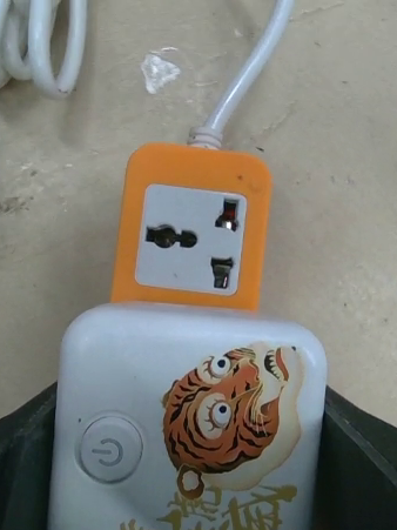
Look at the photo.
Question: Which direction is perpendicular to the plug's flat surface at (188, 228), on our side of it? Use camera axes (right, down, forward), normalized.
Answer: [0.07, -0.13, -0.99]

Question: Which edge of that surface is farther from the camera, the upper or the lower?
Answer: The upper edge.

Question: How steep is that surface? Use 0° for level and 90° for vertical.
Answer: 3°.

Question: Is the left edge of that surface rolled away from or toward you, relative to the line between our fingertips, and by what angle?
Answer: Toward me by 3°.

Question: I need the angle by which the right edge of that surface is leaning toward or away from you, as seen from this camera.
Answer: Away from me by 3°.

